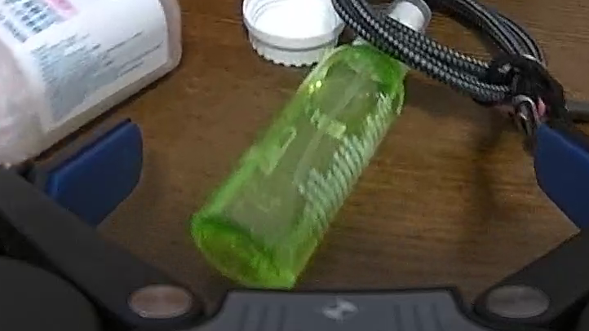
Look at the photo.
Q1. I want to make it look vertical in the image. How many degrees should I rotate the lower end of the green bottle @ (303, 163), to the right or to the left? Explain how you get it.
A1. Ends: lower (225, 275); upper (380, 49)
Result: Turn it 34° to the right.

